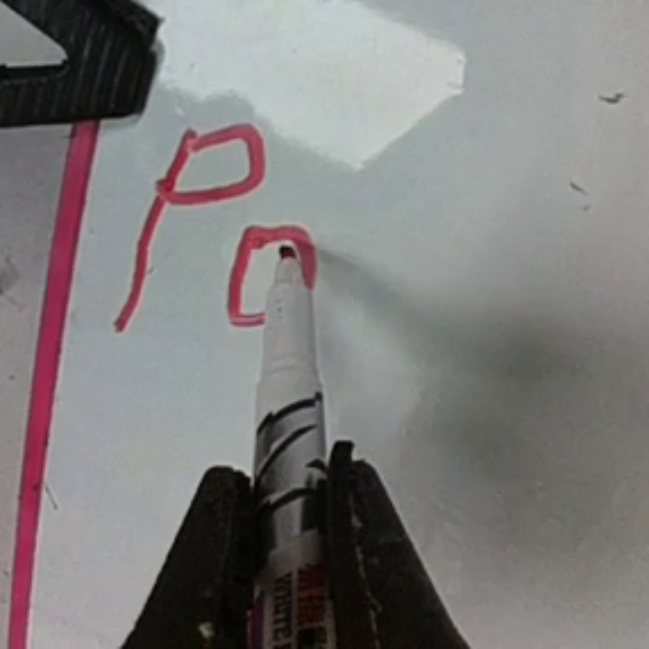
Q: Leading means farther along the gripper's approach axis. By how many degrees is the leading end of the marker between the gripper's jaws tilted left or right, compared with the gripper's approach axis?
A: 1° right.
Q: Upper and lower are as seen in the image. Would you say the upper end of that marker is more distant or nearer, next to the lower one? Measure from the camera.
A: More distant.
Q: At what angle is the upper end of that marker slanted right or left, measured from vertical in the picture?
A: 0°.
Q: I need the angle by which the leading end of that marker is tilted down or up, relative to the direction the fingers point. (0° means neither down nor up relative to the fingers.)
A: 6° down.
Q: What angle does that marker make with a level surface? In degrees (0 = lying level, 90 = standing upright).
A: 23°.
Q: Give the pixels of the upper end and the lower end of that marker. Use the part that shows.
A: (x=291, y=248) and (x=289, y=648)
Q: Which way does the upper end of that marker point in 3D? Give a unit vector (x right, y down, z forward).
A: x=-0.04, y=-0.60, z=0.80
